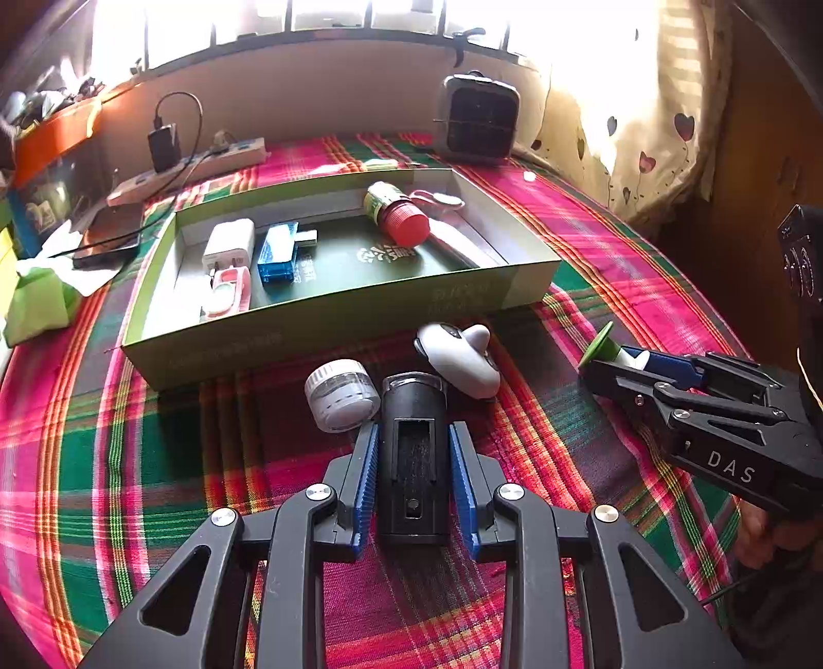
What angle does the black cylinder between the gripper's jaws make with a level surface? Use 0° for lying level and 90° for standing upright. 4°
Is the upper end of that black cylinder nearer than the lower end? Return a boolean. false
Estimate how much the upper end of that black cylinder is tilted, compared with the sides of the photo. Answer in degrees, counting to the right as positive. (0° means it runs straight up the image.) -2
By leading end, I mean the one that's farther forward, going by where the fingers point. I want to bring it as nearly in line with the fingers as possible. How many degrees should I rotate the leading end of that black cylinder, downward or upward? turn it 39° downward
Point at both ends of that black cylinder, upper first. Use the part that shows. [411, 372] and [416, 544]
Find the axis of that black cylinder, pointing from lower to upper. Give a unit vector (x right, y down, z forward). x=-0.03, y=-0.79, z=0.62
